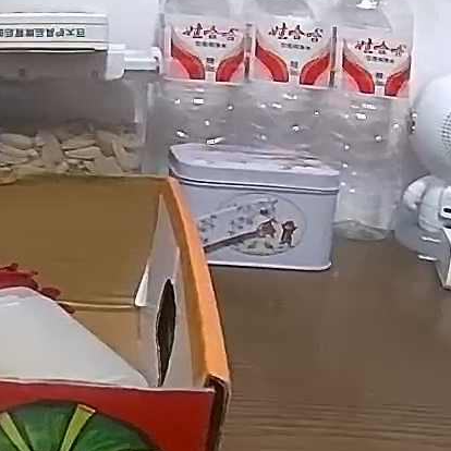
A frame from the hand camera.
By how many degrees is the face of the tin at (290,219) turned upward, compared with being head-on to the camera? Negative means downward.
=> -14
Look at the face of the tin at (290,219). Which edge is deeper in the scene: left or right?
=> right
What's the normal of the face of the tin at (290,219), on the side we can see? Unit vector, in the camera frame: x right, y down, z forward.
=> (0.22, 0.23, -0.95)
